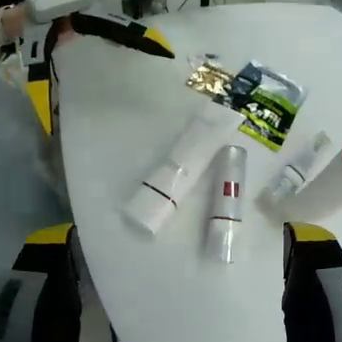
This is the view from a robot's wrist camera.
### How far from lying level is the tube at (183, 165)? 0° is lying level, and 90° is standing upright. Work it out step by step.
Ends: lower (137, 225); upper (228, 103)
Axis, upper to lower (right, down, forward): x=-0.55, y=0.71, z=-0.45
Up: x=-0.07, y=-0.45, z=-0.89
Result: 7 degrees

